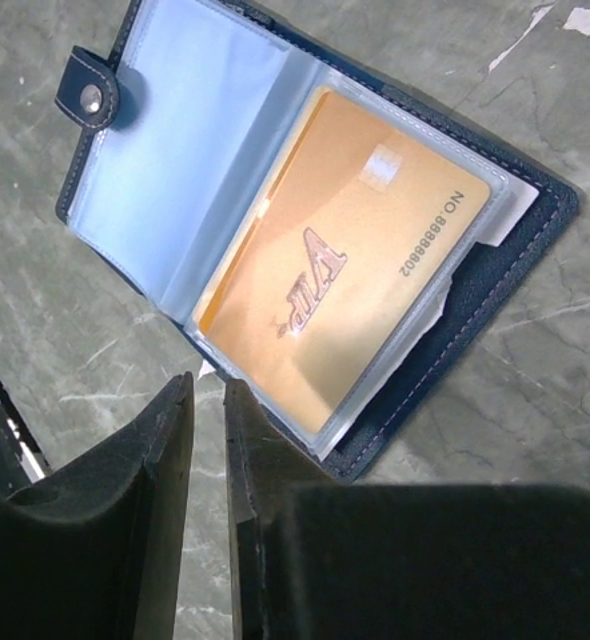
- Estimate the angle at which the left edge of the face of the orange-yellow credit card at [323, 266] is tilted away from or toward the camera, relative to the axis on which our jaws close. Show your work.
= Normal (right, down, forward): [-0.47, 0.13, -0.87]
Line between the fingertips: [0.99, 0.00, 0.11]
Result: away from the camera by 34 deg
